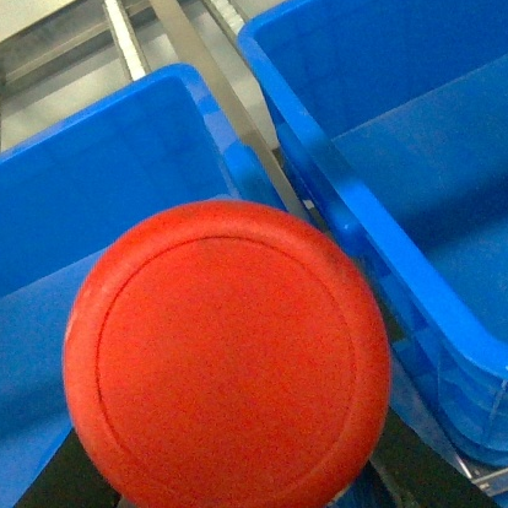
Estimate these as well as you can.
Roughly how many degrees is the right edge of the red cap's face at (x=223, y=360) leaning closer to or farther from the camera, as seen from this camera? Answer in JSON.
{"direction": "farther", "degrees": 7}
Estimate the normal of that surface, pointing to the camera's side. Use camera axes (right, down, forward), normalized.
x=0.18, y=-0.04, z=-0.98
